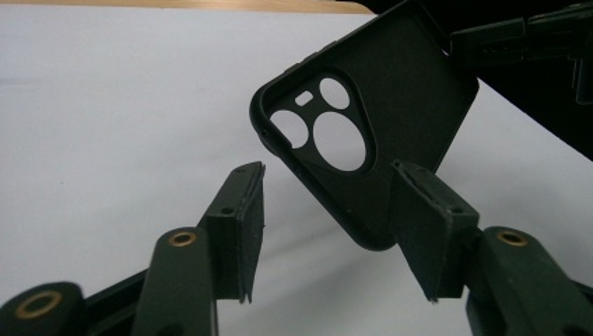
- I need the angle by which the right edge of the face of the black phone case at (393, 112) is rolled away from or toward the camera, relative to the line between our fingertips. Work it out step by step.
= Normal (right, down, forward): (0.46, -0.31, -0.83)
Line between the fingertips: (1.00, 0.00, 0.00)
Result: 28 deg away
